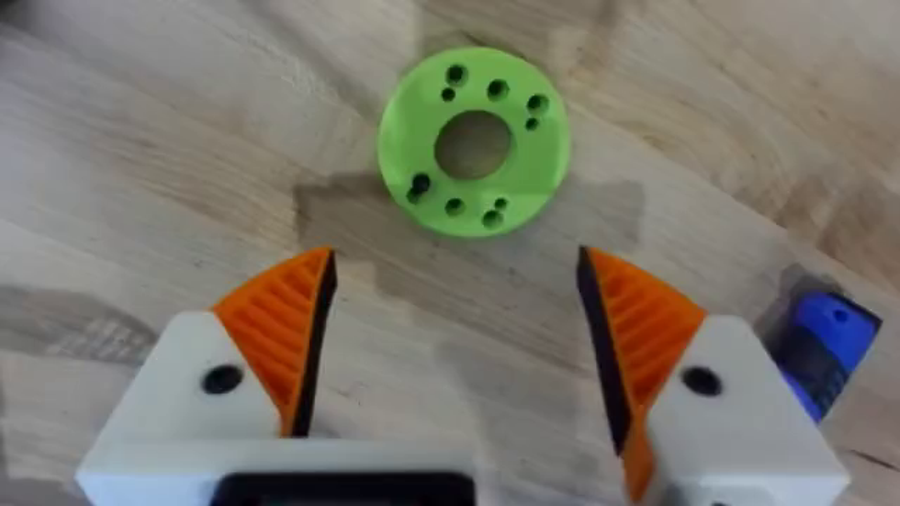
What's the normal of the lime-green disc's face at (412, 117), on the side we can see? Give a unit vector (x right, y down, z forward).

x=0.07, y=0.43, z=-0.90

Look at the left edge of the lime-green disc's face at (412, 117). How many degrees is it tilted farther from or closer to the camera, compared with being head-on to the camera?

0°

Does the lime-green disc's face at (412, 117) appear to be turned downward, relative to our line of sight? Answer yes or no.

yes

